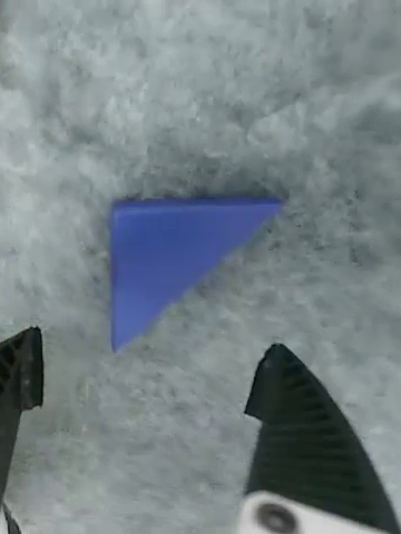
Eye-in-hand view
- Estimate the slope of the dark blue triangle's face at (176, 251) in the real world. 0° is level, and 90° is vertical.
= 1°
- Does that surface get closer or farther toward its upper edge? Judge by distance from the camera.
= closer
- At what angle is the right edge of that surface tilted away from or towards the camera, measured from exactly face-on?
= away from the camera by 13°
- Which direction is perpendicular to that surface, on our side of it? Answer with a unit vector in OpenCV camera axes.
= [0.24, 0.42, -0.88]
